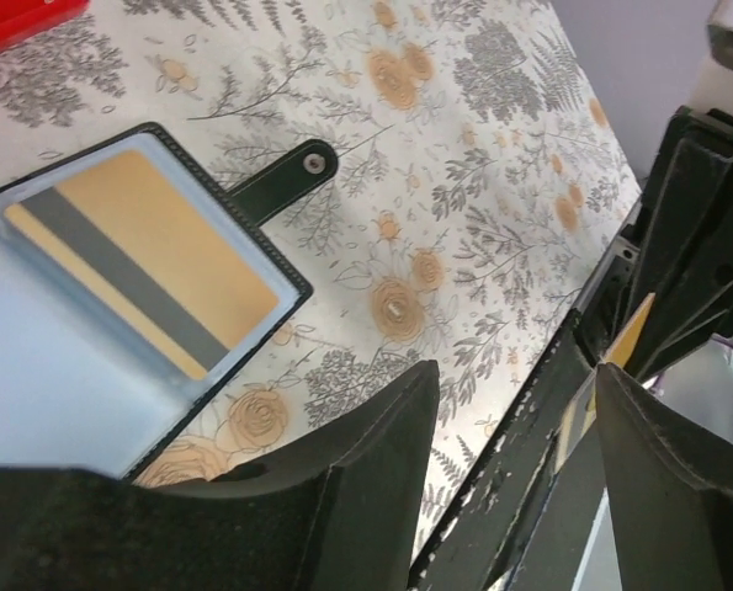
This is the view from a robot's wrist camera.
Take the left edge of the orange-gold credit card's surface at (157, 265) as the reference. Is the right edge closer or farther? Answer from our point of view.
Farther
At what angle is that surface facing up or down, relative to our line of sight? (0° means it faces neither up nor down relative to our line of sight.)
19° up
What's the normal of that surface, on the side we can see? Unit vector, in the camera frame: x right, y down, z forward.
(0.61, -0.26, -0.75)
